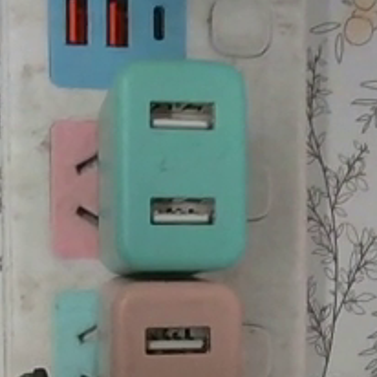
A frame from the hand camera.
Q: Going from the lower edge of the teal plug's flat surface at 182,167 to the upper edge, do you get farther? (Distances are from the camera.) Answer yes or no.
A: Yes
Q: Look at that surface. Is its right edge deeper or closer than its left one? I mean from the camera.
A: Deeper
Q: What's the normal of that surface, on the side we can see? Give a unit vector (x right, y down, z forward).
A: (0.21, -0.12, -0.97)
